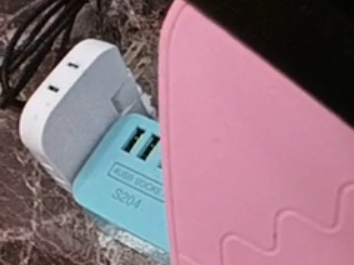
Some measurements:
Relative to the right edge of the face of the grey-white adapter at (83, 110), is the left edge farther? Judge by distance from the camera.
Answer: No
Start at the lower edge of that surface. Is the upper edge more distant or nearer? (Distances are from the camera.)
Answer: Nearer
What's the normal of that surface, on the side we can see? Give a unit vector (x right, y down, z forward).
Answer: [0.76, 0.34, -0.55]
